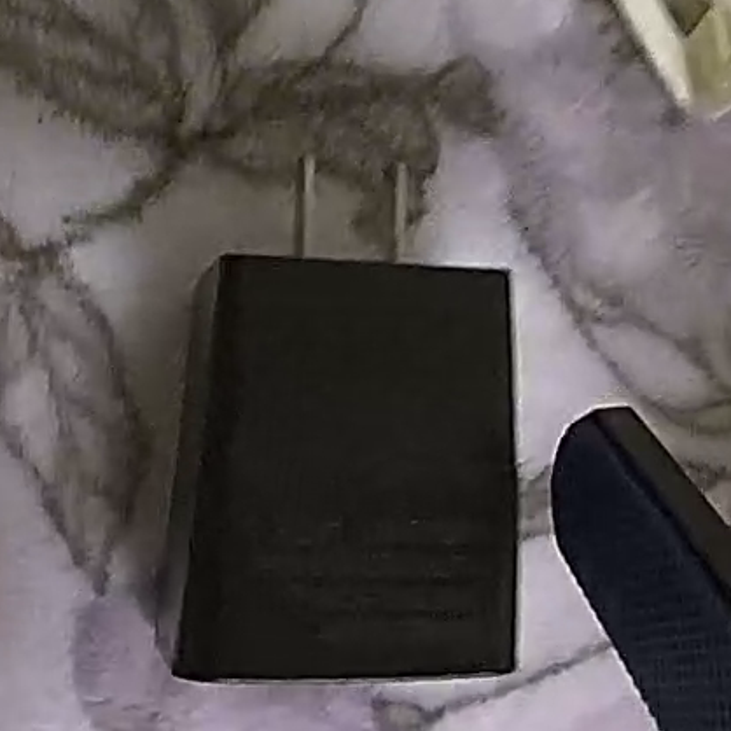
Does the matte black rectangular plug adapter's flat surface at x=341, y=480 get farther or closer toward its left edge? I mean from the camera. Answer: closer
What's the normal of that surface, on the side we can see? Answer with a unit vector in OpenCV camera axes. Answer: [0.24, -0.11, -0.97]
